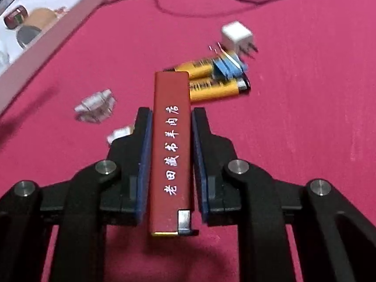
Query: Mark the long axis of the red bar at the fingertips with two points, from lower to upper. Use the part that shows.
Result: (168, 236) and (172, 71)
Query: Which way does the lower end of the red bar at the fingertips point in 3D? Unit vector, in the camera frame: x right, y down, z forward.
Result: [0.02, 0.88, -0.48]
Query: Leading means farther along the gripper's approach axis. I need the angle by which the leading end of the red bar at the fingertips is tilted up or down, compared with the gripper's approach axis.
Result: up by 26 deg
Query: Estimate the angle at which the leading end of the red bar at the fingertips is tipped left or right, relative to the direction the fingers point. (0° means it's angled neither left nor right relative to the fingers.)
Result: right by 1 deg
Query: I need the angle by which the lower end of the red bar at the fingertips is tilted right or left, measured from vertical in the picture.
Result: left by 1 deg
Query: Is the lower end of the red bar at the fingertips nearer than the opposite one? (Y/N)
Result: Y
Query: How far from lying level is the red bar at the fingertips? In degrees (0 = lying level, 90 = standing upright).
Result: 5 deg
